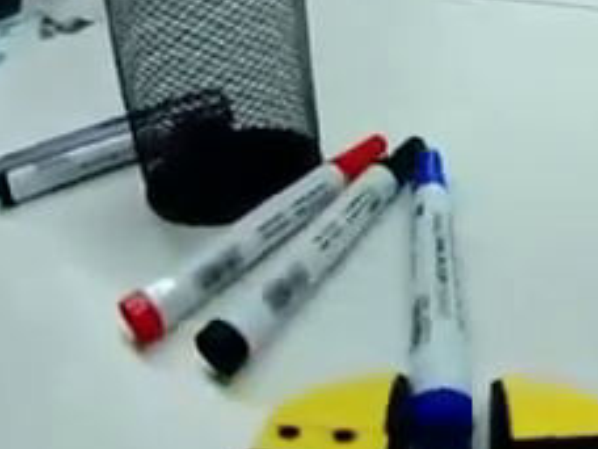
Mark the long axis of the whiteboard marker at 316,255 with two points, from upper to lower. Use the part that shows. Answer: 422,141 and 213,368
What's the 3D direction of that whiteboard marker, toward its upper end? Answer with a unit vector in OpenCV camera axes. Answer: x=0.55, y=-0.52, z=0.65
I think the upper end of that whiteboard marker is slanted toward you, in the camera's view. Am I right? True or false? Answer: false
